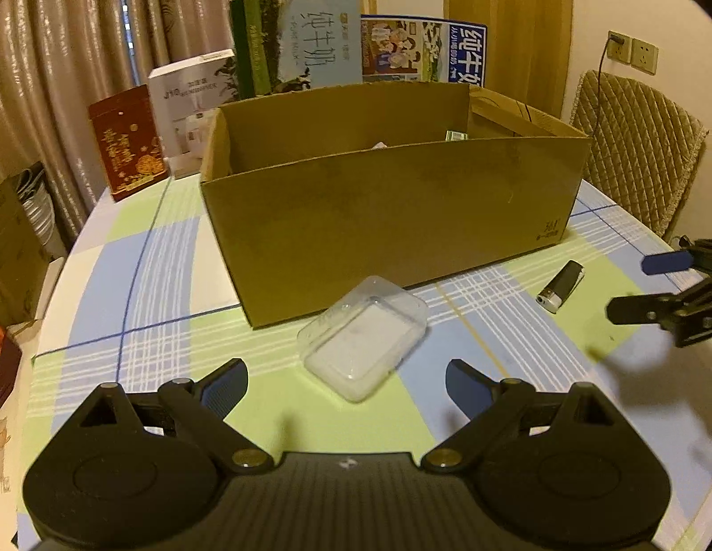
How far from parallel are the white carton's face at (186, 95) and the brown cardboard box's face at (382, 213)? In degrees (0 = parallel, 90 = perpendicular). 3 deg
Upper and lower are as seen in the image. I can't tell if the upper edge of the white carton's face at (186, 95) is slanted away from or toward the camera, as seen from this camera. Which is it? toward the camera
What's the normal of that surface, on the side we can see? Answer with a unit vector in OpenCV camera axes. (0.38, 0.63, -0.68)
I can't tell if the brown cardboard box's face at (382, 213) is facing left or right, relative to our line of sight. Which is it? right
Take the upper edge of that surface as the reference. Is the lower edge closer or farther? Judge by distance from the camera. farther
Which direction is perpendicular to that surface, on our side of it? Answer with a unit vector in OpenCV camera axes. (0.32, 0.65, -0.69)
